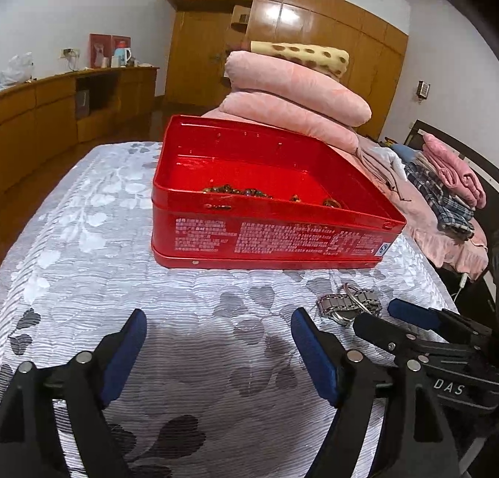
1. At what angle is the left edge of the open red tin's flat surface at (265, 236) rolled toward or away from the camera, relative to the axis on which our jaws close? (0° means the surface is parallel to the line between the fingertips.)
toward the camera by 7 degrees
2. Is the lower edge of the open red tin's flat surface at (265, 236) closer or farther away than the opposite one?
farther away
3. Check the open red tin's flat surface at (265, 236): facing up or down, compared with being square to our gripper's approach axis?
down
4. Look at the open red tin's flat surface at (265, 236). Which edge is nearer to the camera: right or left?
the left edge
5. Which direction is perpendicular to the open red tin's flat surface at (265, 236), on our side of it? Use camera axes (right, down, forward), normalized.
x=0.21, y=0.67, z=-0.71
